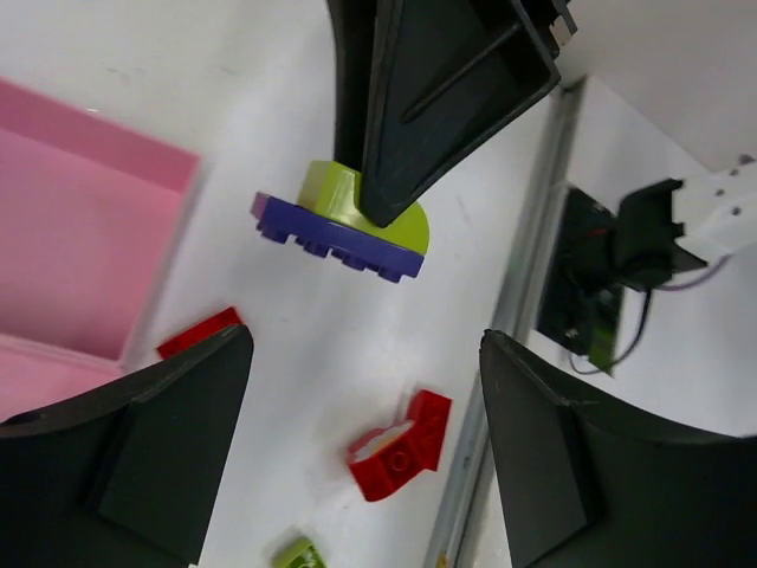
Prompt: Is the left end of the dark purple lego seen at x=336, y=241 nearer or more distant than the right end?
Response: nearer

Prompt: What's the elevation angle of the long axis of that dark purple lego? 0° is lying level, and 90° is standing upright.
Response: 4°

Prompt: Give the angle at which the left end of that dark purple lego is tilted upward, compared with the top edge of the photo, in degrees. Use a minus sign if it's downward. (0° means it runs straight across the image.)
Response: 21

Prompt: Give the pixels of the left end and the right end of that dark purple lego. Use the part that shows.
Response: x=251, y=208 and x=418, y=273

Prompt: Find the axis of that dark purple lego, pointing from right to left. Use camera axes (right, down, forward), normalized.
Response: x=-0.86, y=-0.31, z=-0.42

